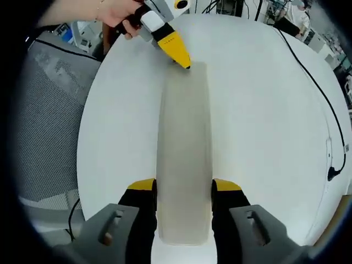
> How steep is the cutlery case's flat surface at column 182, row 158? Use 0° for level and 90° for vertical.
5 deg
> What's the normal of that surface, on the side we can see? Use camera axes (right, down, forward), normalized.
x=-0.10, y=-0.27, z=-0.96
